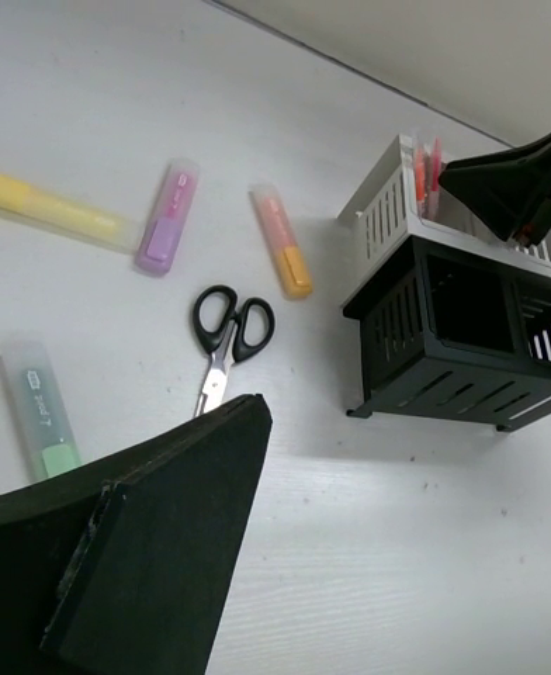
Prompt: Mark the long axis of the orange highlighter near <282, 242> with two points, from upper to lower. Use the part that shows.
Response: <260, 184> and <304, 297>

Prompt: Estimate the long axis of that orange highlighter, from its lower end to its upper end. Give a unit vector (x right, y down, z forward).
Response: (-0.30, -0.87, 0.39)

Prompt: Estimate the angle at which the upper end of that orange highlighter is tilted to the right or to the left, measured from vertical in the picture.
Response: 21 degrees left

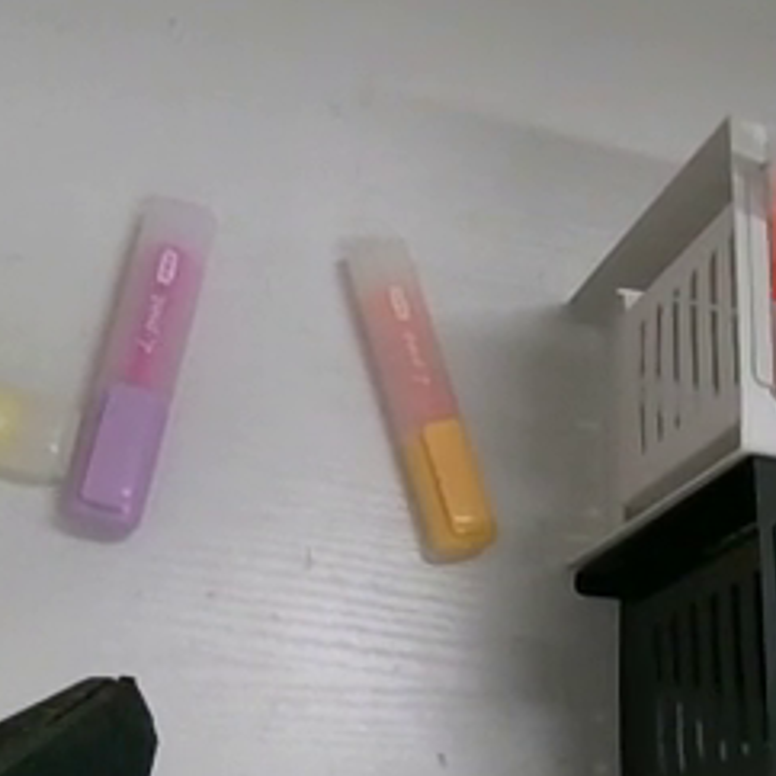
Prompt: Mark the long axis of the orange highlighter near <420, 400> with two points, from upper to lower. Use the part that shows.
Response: <367, 238> and <470, 556>

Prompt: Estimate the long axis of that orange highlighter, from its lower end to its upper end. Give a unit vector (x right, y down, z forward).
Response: (-0.28, -0.89, 0.37)

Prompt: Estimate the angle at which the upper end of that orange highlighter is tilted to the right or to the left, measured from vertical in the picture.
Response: 18 degrees left

